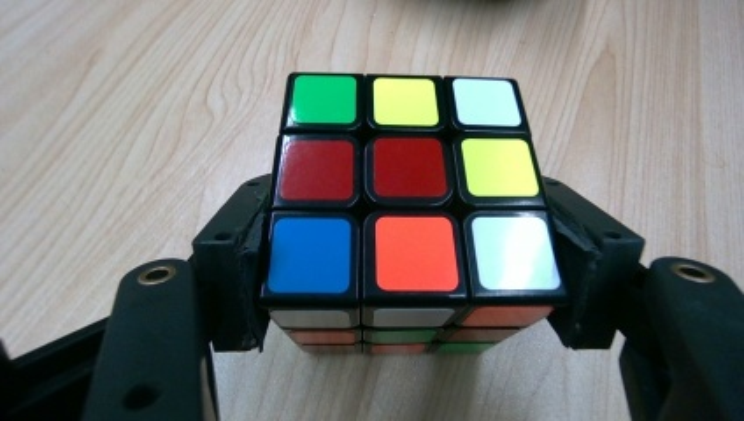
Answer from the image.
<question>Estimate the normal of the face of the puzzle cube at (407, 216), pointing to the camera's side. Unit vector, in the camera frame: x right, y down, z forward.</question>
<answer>(0.01, -0.45, -0.89)</answer>
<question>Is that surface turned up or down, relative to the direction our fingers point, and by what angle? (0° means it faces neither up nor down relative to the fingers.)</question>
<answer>up by 44°</answer>
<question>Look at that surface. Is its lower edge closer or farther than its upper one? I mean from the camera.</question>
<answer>closer</answer>
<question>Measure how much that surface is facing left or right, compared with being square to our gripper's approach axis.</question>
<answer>right by 1°</answer>
